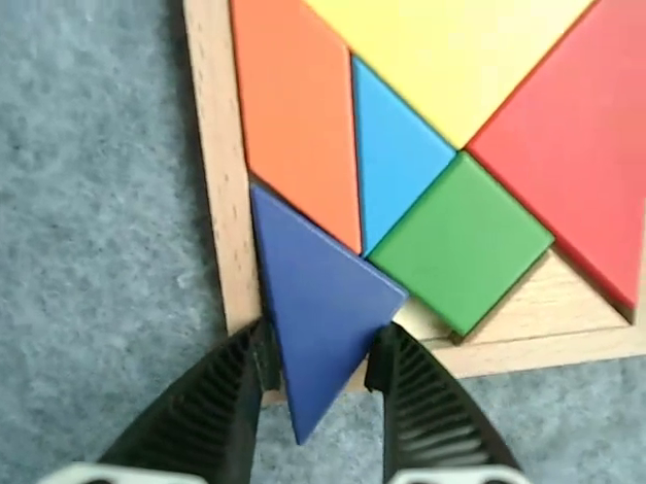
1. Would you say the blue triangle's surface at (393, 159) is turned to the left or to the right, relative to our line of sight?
Right.
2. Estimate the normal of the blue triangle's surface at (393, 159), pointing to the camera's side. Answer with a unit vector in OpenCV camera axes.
x=0.11, y=0.25, z=-0.96
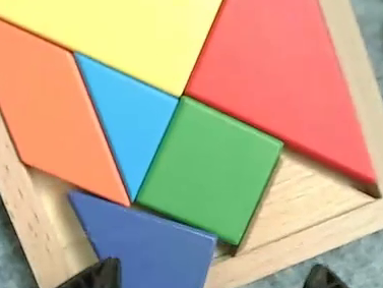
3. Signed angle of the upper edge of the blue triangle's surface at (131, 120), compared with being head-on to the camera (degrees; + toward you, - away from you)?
-4
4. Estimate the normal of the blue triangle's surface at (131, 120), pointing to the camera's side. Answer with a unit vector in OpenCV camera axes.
x=0.21, y=-0.02, z=-0.98
